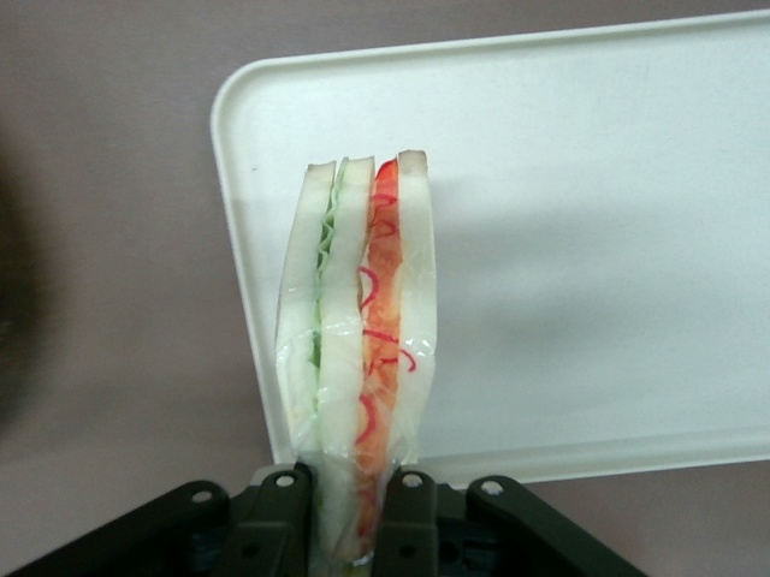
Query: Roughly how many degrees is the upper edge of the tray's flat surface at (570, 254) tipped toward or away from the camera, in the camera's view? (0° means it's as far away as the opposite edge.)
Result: 13° toward the camera.
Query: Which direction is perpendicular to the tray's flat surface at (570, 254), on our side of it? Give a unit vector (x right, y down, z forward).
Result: [0.02, 0.27, -0.96]
